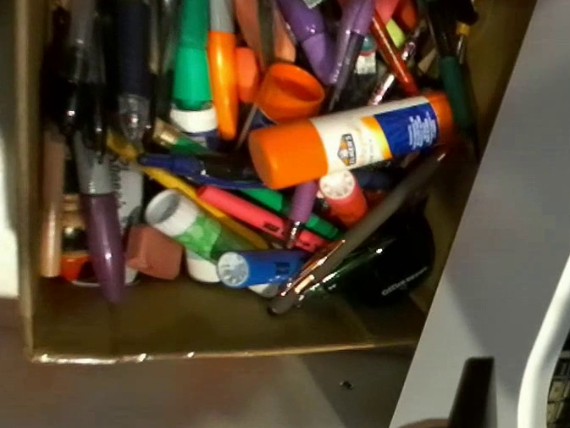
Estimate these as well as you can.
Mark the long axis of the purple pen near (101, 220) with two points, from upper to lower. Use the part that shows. (86, 132) and (115, 303)
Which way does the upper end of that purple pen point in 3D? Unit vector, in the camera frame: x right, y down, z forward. x=-0.02, y=-0.97, z=-0.26
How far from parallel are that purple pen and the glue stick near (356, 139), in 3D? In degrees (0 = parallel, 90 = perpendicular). 76°.
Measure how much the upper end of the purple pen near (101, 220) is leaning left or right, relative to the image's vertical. Left by 10°.
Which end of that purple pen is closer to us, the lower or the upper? Upper.
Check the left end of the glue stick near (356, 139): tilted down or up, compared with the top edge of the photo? Down.
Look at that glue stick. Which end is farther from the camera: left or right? Right.
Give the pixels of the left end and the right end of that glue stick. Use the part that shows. (254, 166) and (451, 113)
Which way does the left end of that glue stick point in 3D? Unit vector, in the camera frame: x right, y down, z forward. x=-0.91, y=0.33, z=-0.24
